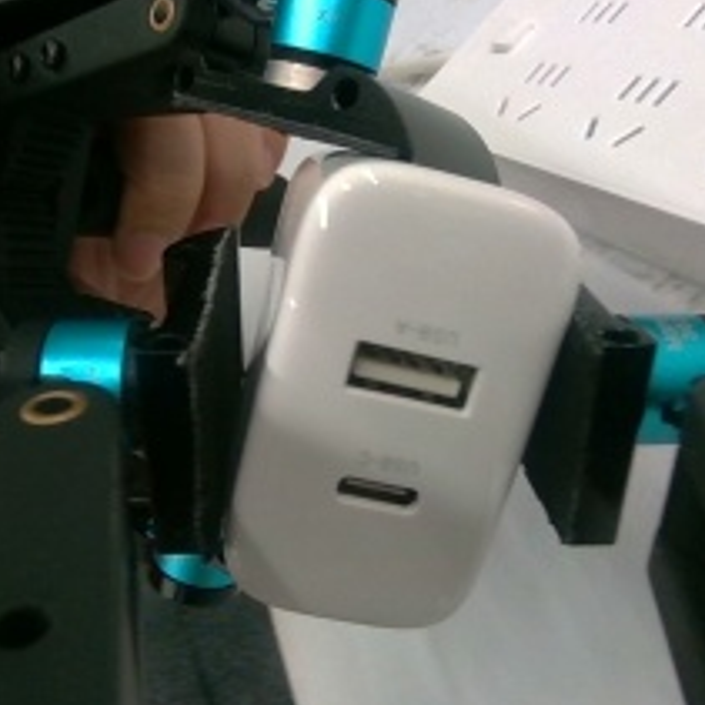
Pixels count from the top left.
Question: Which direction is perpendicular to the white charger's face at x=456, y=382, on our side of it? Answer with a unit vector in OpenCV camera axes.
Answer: x=0.11, y=0.31, z=-0.94

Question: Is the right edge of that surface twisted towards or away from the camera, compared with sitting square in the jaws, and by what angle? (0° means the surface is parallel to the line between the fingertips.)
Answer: 3° away from the camera

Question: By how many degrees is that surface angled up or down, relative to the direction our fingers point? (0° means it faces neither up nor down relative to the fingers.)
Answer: 2° up

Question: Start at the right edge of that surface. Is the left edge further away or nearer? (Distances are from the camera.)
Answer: Nearer

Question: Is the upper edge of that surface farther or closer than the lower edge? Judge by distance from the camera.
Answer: Closer

